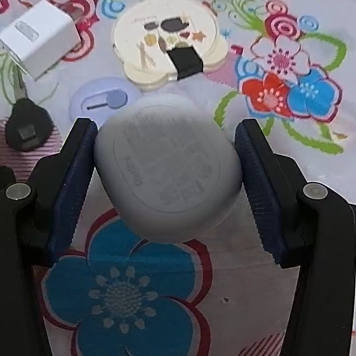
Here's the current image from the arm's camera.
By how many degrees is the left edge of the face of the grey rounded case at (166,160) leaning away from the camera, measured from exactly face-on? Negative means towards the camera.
3
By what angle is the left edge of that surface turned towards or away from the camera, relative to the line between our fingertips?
3 deg away
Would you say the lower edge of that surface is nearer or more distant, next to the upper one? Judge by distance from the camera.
nearer
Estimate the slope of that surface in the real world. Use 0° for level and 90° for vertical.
5 deg
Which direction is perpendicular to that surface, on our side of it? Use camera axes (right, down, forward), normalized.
x=-0.02, y=-0.27, z=-0.96
